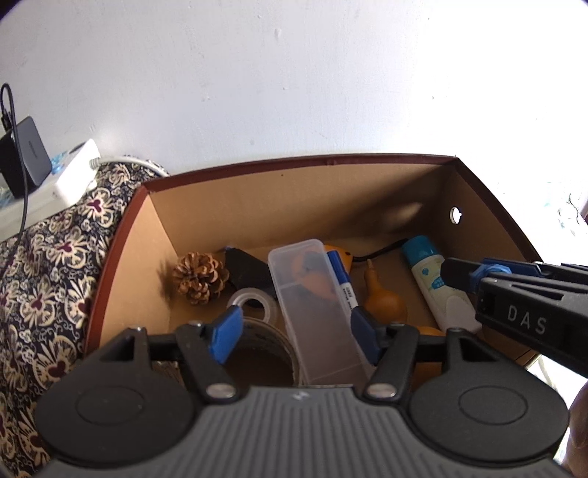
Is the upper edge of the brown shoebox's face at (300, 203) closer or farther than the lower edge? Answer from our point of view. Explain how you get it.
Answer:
Normal (right, down, forward): [0.13, 0.72, -0.68]
Result: closer
